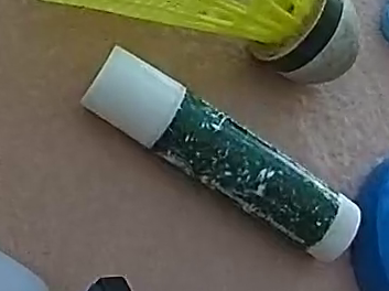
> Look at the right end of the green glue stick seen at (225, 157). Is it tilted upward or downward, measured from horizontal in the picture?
Down
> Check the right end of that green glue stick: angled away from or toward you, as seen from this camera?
Away
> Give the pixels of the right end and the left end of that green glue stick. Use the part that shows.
(351, 242) and (97, 74)
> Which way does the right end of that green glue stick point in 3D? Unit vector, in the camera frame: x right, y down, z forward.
[0.82, 0.53, 0.21]
